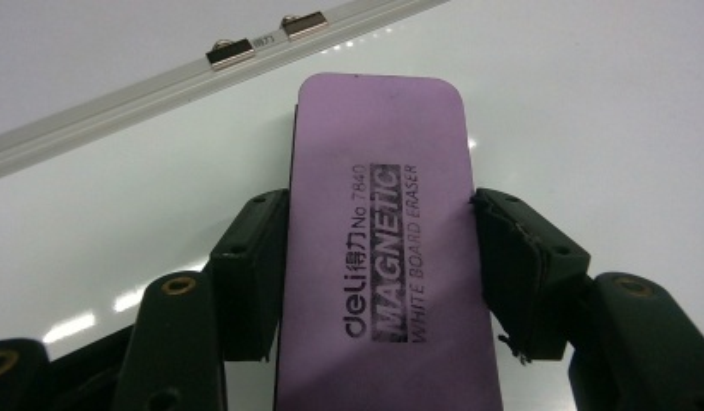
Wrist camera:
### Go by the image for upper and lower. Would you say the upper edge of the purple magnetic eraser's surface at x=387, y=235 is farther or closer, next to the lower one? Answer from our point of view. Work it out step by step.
Normal (right, down, forward): [0.07, -0.38, -0.92]
Result: farther

